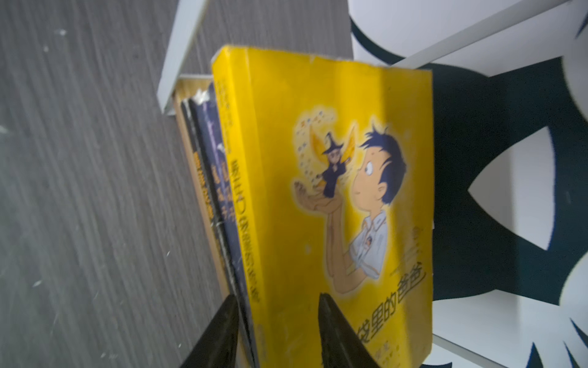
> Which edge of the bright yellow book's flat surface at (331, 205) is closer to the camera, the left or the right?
Left.
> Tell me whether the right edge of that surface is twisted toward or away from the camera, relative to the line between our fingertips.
Away.
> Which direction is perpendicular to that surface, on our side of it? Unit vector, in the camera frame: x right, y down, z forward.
[0.56, 0.06, -0.83]
